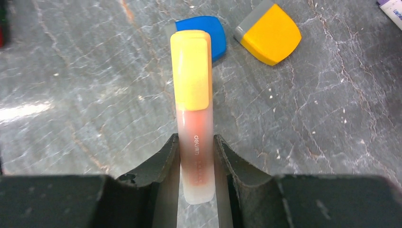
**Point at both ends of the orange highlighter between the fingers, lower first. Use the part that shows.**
x=200, y=203 and x=189, y=30

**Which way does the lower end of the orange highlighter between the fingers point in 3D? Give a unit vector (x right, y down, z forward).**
(0.05, 0.94, 0.33)

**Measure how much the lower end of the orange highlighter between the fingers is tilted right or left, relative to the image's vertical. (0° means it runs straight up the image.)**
4° right

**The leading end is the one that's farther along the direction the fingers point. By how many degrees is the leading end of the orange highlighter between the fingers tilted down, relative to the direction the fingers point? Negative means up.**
-59

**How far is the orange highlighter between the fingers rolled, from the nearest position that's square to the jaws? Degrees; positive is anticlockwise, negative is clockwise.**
3

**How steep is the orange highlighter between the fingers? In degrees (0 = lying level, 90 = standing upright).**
20°

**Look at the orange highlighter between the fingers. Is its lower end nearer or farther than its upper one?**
farther

